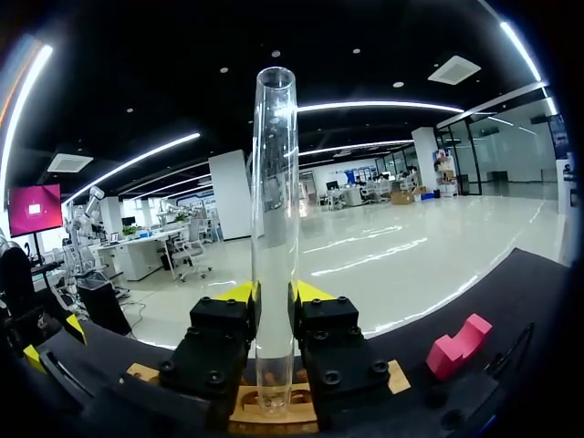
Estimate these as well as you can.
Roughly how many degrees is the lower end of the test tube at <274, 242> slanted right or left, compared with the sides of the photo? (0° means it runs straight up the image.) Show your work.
Ends: lower <274, 414>; upper <277, 67>
Result: 0 degrees
